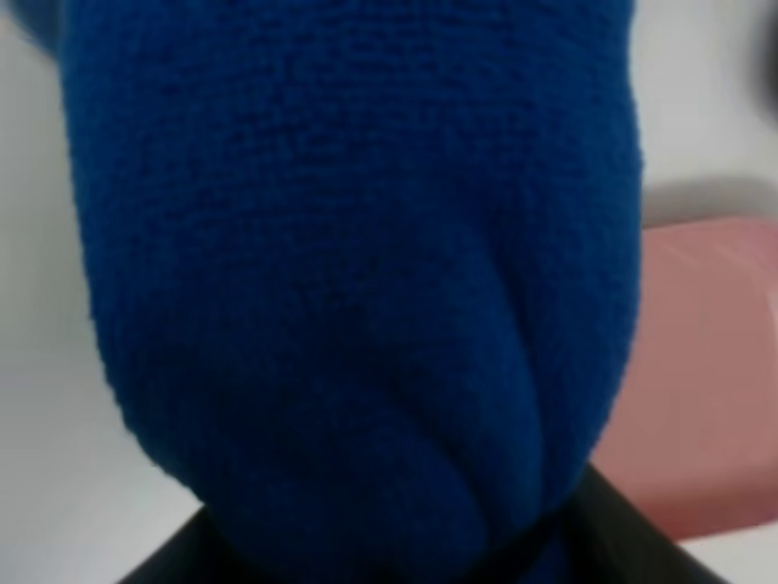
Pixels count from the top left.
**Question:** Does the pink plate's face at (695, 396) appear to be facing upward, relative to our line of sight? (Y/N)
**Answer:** N

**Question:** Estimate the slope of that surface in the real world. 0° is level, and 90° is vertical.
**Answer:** 3 deg.

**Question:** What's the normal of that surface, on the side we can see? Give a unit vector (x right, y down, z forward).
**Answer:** (0.04, 0.24, -0.97)

